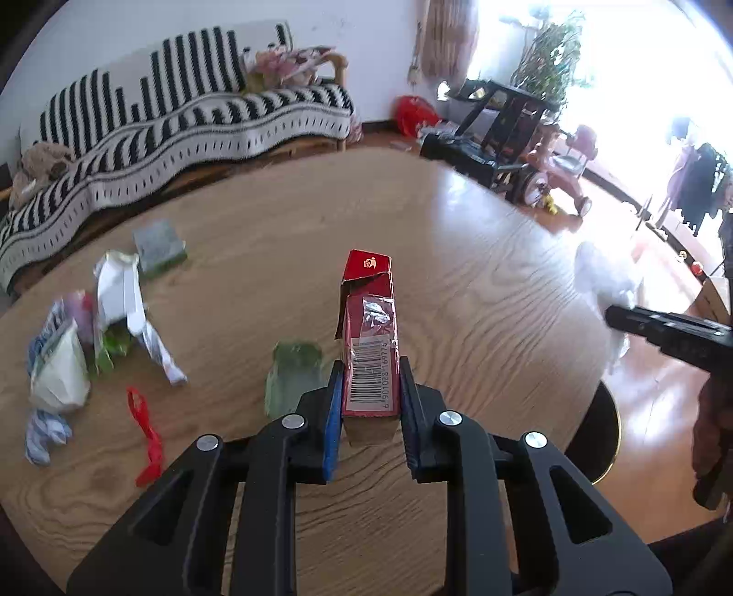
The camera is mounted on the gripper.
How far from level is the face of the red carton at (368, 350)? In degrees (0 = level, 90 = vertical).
7 deg.

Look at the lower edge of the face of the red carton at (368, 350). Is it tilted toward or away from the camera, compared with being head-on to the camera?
Toward.

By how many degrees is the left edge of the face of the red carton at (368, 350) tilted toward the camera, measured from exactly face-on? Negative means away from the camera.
-4

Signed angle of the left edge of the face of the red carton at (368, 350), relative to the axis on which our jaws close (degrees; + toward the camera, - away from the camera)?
-4

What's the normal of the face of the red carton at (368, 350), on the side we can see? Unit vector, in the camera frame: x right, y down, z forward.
(-0.06, -0.68, -0.73)

